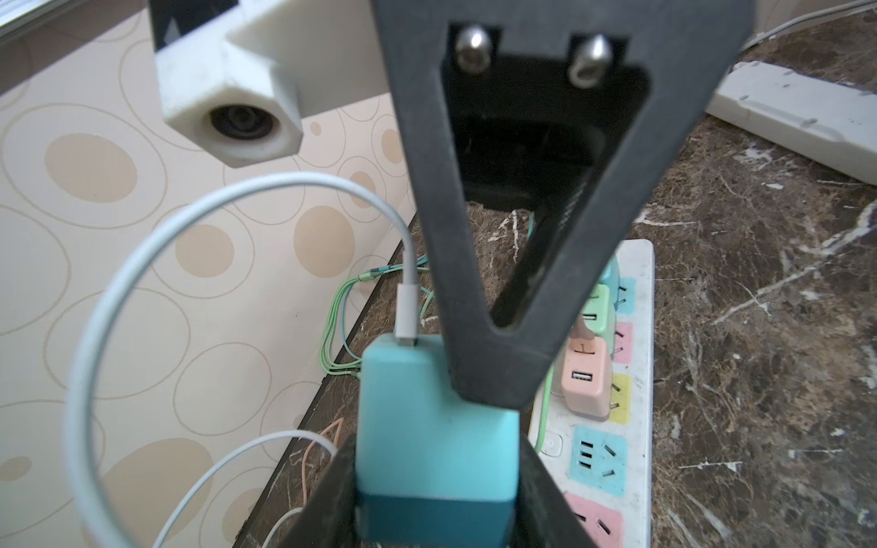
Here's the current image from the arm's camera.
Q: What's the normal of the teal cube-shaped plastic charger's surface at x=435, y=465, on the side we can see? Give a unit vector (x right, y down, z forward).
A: x=-0.03, y=-0.02, z=-1.00
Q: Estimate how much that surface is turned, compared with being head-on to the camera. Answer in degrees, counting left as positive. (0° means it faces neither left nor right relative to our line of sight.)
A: 2
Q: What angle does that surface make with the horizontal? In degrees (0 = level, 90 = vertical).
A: 48°.
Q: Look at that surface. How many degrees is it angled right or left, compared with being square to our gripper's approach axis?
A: 3° left.
